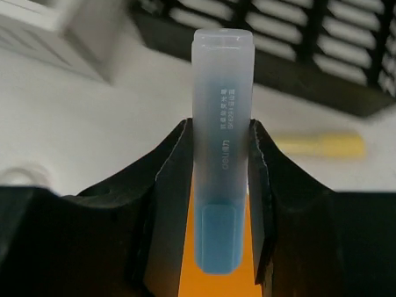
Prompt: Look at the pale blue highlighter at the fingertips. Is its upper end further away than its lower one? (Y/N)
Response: N

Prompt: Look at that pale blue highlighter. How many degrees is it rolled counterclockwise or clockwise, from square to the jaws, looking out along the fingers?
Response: CW by 3°.

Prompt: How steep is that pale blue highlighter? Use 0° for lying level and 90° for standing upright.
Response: 33°.

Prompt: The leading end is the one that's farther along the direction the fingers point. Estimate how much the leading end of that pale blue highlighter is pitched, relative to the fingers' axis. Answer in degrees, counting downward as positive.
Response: -54

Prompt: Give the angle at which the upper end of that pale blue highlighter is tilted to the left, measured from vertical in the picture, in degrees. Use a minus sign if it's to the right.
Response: -3

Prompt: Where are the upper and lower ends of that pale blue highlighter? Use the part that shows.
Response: (x=226, y=29) and (x=214, y=273)

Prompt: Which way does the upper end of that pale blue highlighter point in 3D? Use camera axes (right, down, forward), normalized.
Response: [0.02, -0.91, -0.42]

